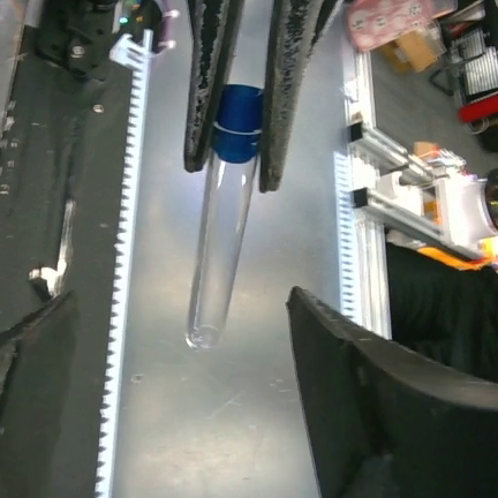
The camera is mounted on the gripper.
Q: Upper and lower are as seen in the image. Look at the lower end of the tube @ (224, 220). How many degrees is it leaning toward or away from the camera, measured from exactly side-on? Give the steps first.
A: Ends: lower (207, 351); upper (242, 85)
Axis, upper to lower (right, down, forward): (-0.14, 0.82, 0.55)
Result: Away by 33 degrees.
